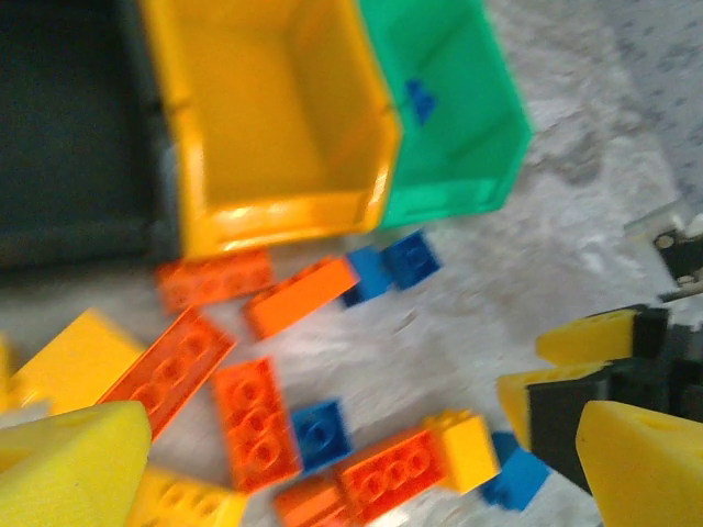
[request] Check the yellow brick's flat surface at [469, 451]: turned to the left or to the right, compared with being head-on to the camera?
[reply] right
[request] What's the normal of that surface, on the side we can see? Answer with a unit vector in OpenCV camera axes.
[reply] [0.41, -0.25, -0.88]
